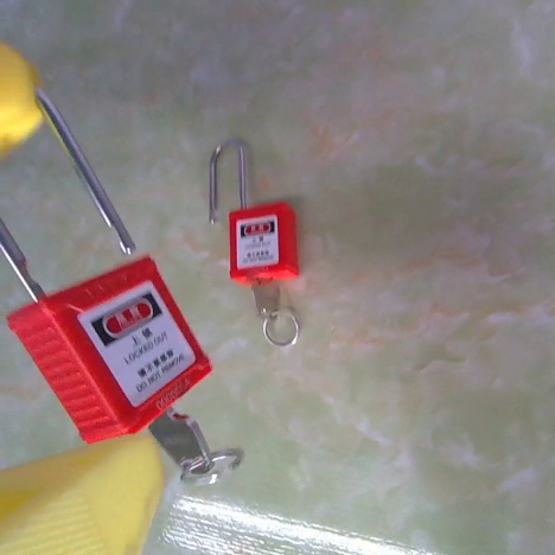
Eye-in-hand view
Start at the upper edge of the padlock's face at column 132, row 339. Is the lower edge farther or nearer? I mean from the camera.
nearer
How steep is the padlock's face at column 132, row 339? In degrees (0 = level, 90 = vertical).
72°
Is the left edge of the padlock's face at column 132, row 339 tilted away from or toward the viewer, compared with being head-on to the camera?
toward
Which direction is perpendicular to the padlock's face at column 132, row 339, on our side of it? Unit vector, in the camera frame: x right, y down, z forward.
x=0.74, y=-0.29, z=-0.60
